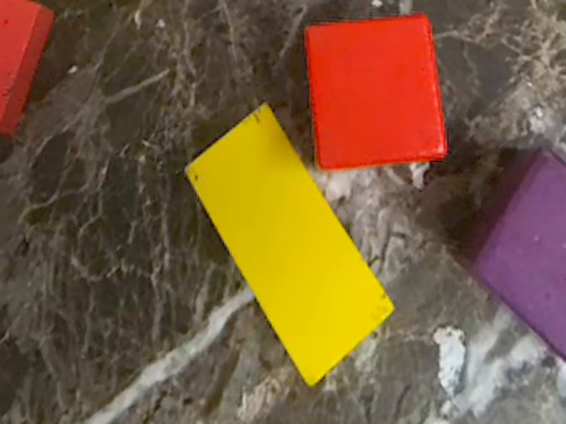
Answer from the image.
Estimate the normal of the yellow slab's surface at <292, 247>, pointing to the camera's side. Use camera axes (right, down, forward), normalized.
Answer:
x=-0.03, y=0.03, z=-1.00
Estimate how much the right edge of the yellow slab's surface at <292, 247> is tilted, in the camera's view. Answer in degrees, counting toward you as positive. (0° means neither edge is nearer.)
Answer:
1
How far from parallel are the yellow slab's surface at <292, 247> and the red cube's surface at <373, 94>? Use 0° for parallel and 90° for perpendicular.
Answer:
1°
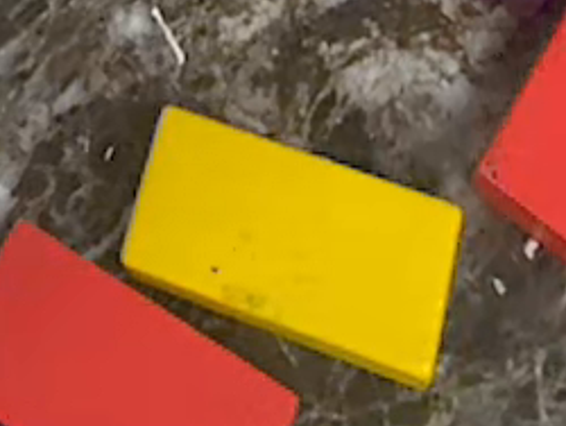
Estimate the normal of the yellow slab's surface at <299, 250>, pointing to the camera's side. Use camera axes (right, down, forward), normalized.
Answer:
x=-0.01, y=-0.20, z=-0.98
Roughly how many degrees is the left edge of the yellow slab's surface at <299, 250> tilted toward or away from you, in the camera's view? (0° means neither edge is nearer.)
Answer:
0°
